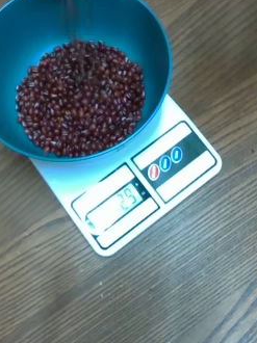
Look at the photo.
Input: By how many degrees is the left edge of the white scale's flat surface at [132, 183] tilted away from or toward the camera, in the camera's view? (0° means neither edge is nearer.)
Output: toward the camera by 2 degrees
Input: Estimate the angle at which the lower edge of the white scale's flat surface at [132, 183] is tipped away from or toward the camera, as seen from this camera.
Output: toward the camera by 7 degrees
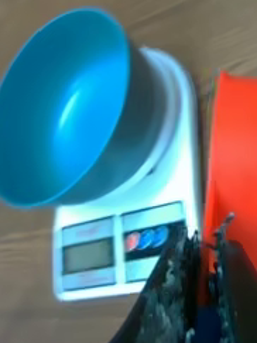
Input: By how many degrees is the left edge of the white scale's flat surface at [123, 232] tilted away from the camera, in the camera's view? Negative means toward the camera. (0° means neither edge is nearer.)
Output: 41
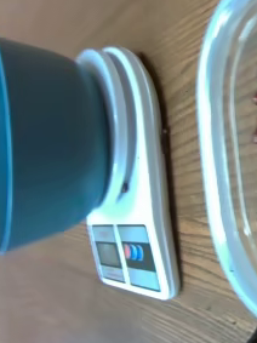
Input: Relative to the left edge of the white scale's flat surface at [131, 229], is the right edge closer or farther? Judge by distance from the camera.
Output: closer
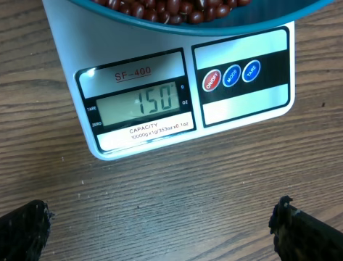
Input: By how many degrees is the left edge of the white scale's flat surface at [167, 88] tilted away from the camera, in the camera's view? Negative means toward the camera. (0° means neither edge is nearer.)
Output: -11
